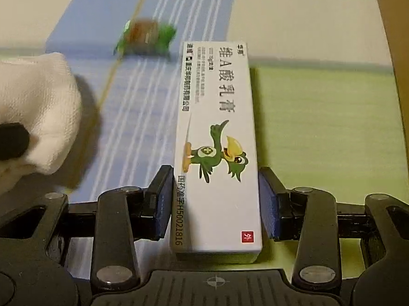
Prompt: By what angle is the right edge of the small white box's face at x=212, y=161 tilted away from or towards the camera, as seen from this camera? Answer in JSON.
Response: {"direction": "towards", "degrees": 1}

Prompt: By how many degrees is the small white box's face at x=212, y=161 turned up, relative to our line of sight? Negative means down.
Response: 25

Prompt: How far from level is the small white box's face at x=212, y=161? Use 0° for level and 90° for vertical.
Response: 3°

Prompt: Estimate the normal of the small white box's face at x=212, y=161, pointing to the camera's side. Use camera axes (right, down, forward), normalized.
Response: [-0.04, -0.45, -0.89]

